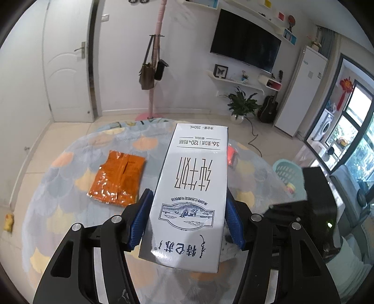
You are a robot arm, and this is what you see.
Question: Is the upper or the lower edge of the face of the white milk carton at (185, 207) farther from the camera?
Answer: The upper edge

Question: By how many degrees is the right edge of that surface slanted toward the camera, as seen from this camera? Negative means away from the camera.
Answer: 5

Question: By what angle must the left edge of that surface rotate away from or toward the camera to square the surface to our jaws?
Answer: Turn it 5 degrees toward the camera

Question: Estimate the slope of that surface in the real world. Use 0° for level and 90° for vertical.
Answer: 19 degrees

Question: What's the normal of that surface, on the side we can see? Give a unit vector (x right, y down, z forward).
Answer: x=-0.08, y=-0.60, z=-0.80

